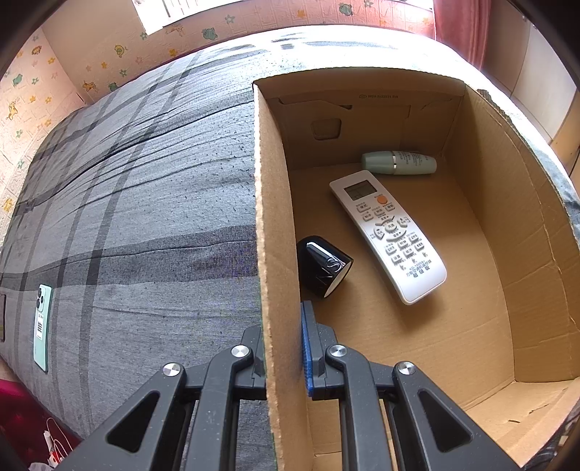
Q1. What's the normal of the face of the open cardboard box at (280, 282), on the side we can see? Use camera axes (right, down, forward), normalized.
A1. (0.93, -0.24, -0.27)

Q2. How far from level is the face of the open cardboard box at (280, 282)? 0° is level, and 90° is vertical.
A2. 77 degrees.

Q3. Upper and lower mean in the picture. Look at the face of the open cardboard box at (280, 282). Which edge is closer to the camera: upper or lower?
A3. Lower.

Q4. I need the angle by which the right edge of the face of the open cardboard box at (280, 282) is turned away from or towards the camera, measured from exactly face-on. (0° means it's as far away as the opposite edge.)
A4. Away by 69 degrees.

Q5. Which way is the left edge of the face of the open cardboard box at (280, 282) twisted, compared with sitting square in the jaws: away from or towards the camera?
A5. Towards.

